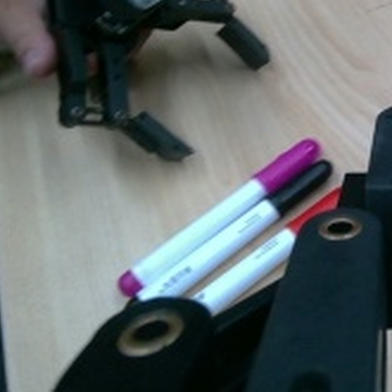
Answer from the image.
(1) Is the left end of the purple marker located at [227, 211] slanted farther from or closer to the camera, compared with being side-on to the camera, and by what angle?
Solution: 7 degrees closer
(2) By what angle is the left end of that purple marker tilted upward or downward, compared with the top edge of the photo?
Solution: 37 degrees down
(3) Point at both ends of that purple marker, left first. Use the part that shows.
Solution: [121, 290] and [317, 144]
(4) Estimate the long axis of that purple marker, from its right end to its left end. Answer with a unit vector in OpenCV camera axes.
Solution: (-0.80, 0.59, -0.09)
